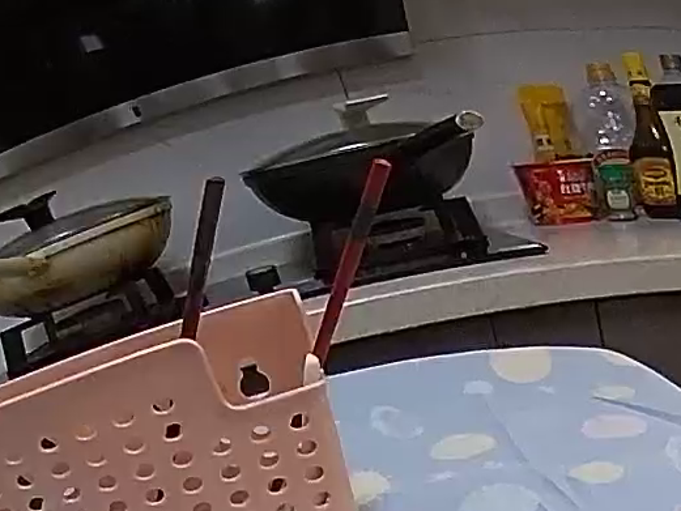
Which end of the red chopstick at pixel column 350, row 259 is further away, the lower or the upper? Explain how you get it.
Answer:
Ends: upper column 385, row 158; lower column 315, row 361
Axis, lower to upper (right, down, forward): x=0.29, y=-0.91, z=-0.30
Result: Lower.
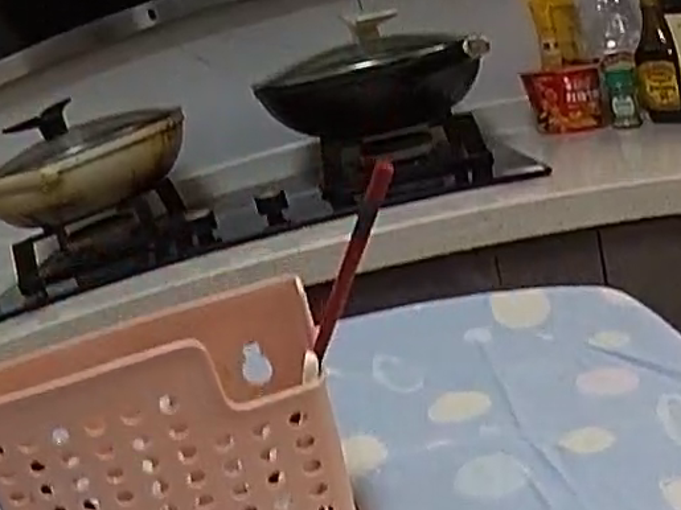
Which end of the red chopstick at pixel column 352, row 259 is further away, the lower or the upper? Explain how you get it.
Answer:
Ends: upper column 388, row 159; lower column 315, row 360
Axis, lower to upper (right, down, forward): x=0.30, y=-0.85, z=-0.43
Result: Lower.
